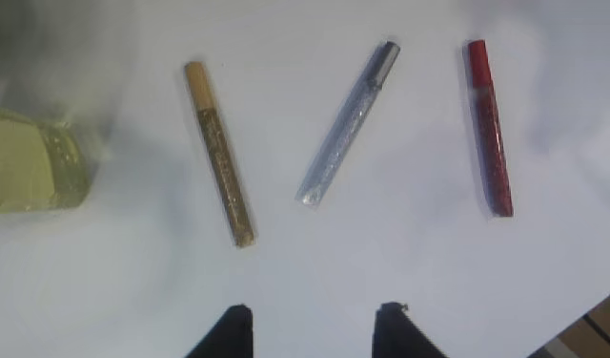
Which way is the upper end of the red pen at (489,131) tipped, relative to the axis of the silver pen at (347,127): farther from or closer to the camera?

Closer.

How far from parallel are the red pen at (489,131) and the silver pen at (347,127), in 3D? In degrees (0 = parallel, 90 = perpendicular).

39 degrees.

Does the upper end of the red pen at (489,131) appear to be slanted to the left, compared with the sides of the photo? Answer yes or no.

Yes.

